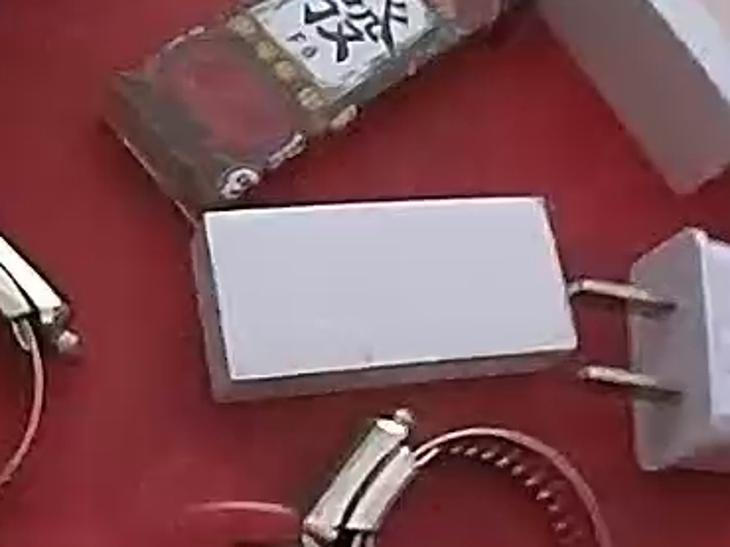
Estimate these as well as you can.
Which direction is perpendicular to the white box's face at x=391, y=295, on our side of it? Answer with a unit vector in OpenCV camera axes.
[0.31, -0.35, -0.88]
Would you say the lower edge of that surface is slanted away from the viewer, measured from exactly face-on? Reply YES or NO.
NO
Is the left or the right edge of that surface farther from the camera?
right
